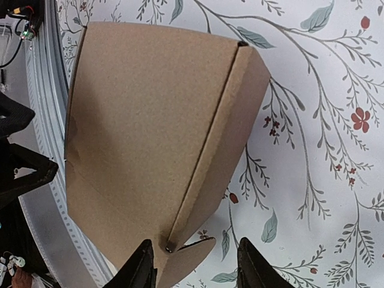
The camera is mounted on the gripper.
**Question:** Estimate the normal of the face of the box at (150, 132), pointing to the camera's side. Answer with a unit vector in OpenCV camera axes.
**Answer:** [-0.48, 0.15, -0.87]

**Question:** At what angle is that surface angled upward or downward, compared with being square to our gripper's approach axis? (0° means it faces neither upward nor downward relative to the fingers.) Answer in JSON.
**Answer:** {"direction": "up", "degrees": 16}

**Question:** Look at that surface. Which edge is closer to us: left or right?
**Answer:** Right

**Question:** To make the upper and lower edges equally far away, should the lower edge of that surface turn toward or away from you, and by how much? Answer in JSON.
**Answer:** {"turn": "toward", "degrees": 8}

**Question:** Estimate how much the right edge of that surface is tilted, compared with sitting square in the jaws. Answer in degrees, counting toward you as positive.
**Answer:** 28

